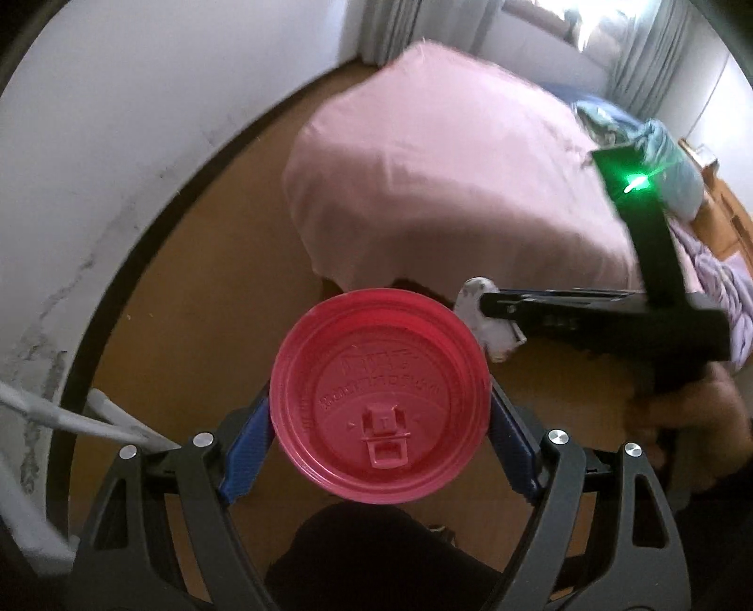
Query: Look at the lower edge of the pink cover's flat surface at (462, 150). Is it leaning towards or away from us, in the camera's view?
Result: Towards us
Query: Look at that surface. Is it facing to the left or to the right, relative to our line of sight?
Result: To the right
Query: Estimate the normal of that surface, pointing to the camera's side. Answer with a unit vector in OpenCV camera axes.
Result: (0.22, -0.46, -0.86)
